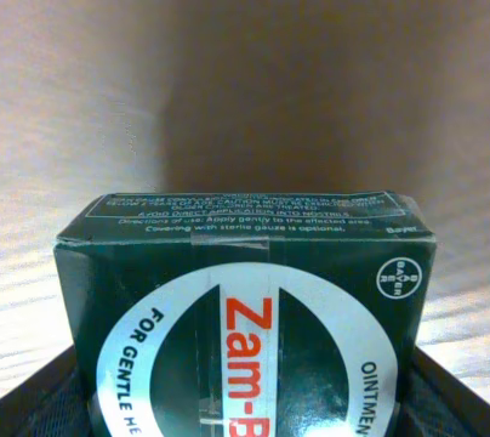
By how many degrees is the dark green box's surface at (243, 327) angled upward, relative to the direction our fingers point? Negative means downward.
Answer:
5
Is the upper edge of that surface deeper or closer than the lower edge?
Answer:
Closer
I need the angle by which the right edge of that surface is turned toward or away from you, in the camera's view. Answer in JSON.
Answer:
{"direction": "none", "degrees": 0}
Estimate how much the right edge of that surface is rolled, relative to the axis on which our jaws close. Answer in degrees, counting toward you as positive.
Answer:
-1
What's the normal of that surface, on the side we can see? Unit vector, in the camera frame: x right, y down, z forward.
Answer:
[0.00, 0.34, -0.94]
